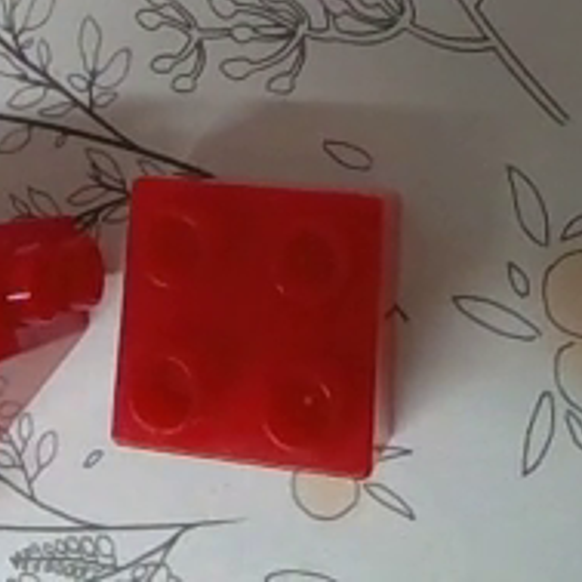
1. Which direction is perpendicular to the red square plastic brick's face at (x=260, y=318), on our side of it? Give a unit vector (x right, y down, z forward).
x=-0.15, y=0.09, z=-0.99
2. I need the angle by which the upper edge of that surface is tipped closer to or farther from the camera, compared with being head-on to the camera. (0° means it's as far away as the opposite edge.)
closer by 6 degrees
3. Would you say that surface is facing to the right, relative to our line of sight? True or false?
false
